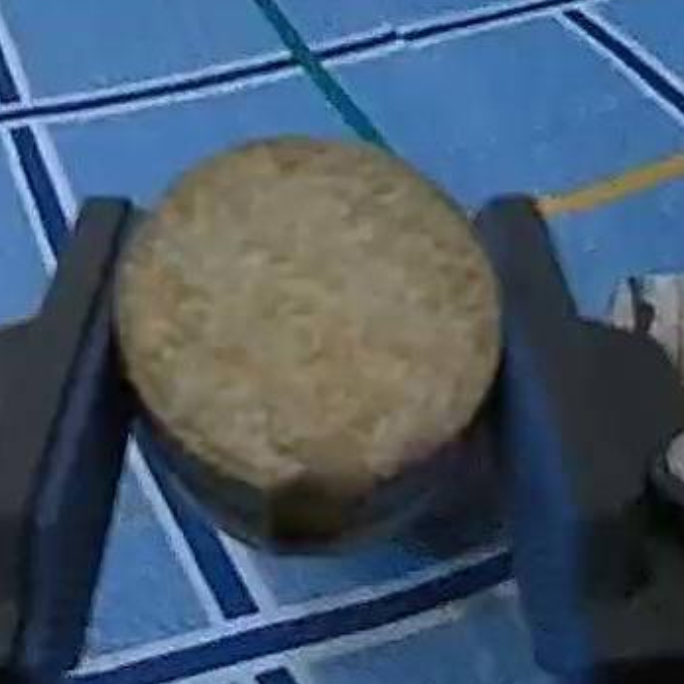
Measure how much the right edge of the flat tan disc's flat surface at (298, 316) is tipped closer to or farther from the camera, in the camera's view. 6° farther from the camera
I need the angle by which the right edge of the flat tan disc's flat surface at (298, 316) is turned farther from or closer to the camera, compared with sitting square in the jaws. 5° farther from the camera
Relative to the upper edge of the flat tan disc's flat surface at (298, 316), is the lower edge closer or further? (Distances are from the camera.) closer
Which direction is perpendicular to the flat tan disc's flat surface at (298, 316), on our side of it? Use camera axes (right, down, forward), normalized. [0.12, -0.35, -0.93]
